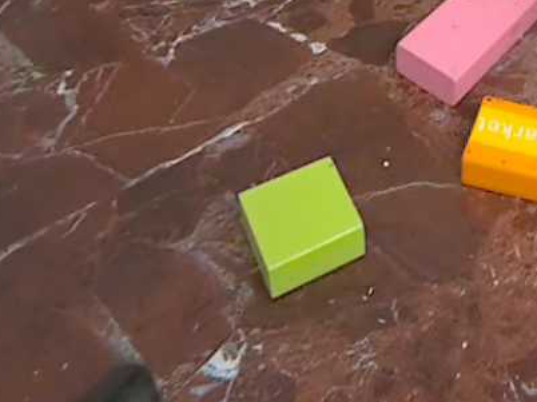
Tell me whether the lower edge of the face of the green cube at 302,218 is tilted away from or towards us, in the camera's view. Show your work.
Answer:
Normal (right, down, forward): x=-0.12, y=-0.57, z=-0.81
Result: Towards.
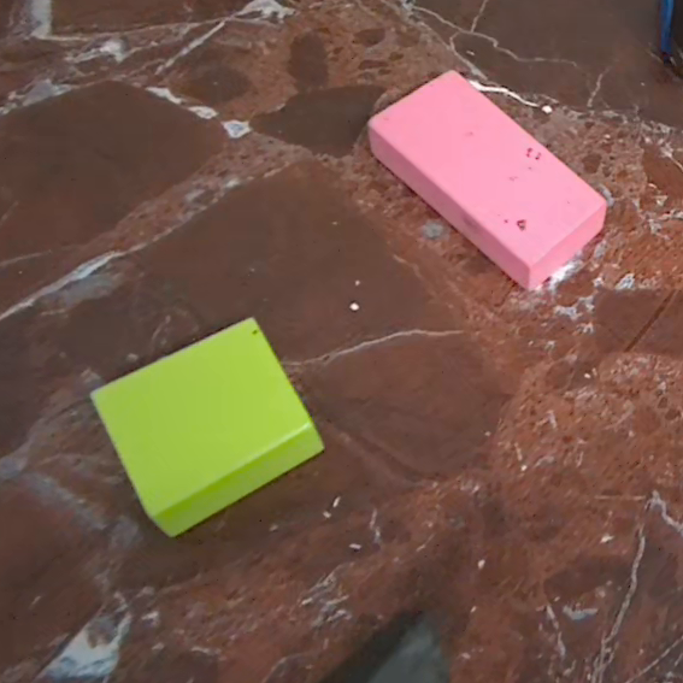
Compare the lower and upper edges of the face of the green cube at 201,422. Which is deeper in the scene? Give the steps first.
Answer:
Normal (right, down, forward): x=-0.15, y=-0.43, z=-0.89
Result: Upper.
